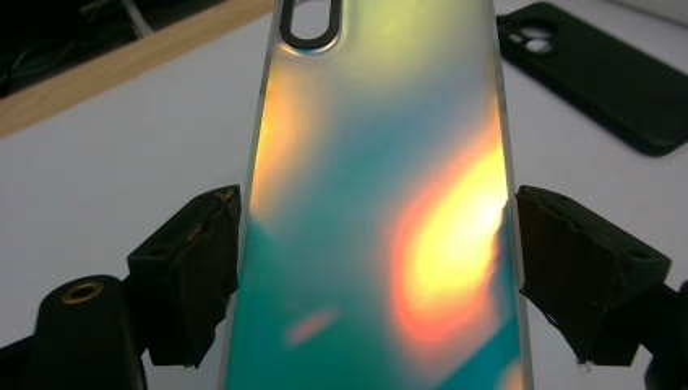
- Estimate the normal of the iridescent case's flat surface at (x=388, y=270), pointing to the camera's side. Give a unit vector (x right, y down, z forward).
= (-0.04, -0.23, -0.97)
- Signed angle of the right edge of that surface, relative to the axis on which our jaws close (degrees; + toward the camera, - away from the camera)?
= 2
